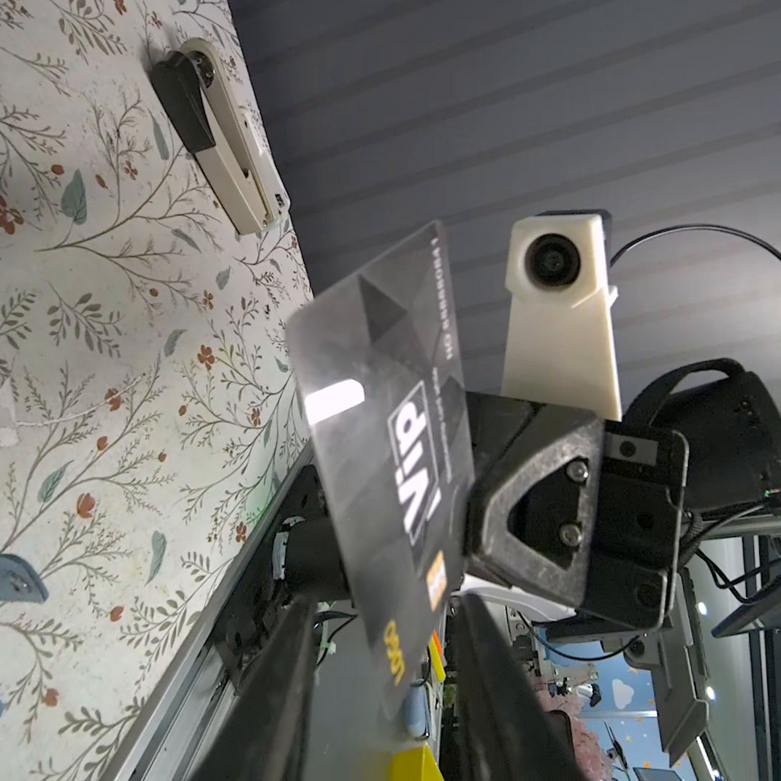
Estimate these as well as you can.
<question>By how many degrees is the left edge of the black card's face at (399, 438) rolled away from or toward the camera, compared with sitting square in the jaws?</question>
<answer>toward by 57°</answer>
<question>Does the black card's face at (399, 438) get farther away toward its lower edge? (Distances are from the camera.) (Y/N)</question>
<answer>Y</answer>
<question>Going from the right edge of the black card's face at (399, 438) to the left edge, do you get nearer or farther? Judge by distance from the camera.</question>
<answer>nearer</answer>
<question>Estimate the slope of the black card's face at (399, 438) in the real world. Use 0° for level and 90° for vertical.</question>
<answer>23°</answer>
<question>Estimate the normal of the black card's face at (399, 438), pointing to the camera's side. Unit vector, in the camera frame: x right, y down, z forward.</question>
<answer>(0.86, 0.11, -0.50)</answer>
